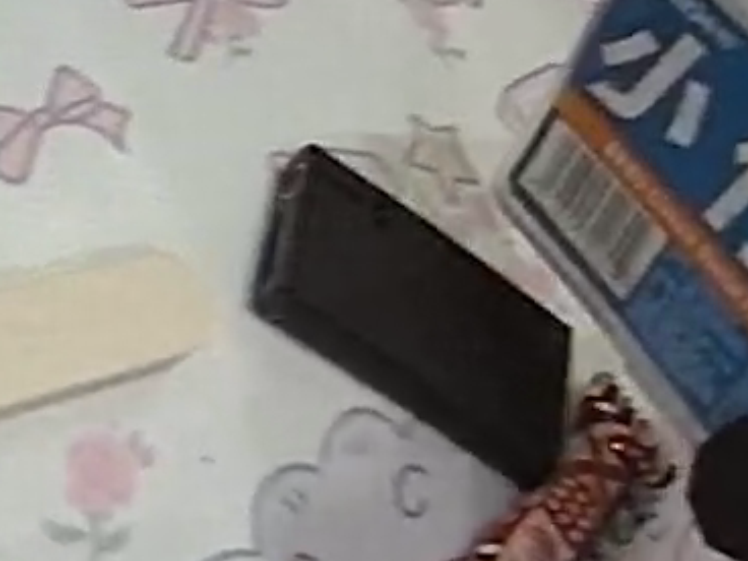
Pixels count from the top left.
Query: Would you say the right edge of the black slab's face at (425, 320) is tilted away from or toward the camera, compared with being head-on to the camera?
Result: Away from the camera
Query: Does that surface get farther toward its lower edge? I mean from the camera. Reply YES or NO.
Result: NO
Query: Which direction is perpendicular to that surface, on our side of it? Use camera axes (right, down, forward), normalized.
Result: x=0.60, y=-0.36, z=-0.71
